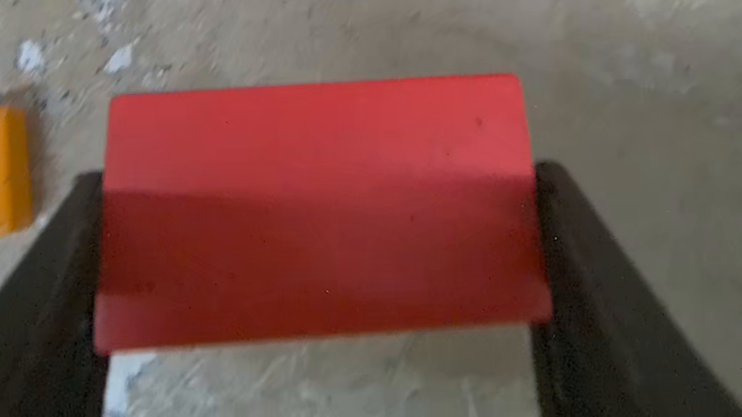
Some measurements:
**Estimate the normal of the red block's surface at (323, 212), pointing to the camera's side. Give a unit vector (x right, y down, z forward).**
x=0.10, y=0.13, z=-0.99

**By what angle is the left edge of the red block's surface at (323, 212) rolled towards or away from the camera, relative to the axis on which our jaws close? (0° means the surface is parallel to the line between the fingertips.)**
0°

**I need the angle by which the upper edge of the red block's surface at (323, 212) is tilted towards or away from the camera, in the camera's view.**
Towards by 8°

